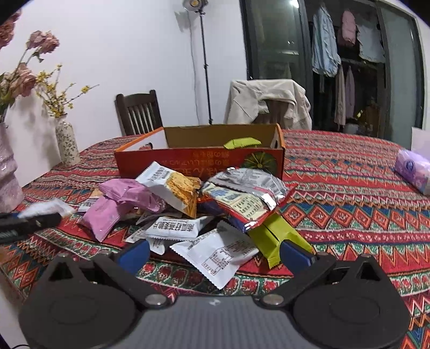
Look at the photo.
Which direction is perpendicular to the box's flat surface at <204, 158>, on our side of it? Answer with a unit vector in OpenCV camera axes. [-0.24, 0.45, -0.86]
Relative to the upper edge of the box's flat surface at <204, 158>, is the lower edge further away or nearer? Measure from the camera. Further away.
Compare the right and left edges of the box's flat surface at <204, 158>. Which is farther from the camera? The left edge.
